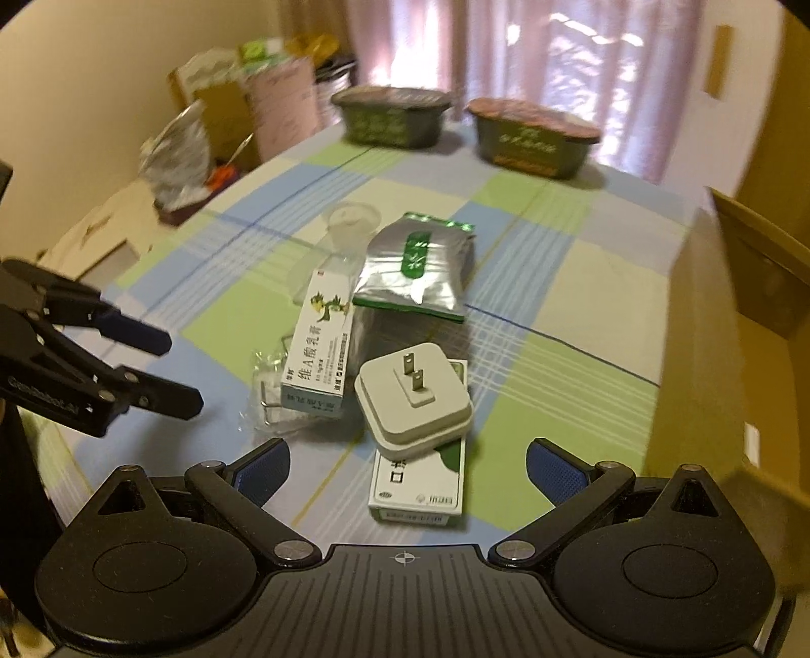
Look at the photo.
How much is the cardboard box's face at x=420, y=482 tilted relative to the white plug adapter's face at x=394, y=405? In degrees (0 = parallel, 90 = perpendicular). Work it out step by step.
Normal (right, down, forward): [-0.03, -0.66, -0.75]
Other normal: [-0.05, -0.65, -0.76]
Result: 2°
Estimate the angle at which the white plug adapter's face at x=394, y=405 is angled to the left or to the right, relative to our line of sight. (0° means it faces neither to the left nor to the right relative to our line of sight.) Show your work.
Normal (right, down, forward): [-0.05, -0.65, -0.76]
Result: left by 5°
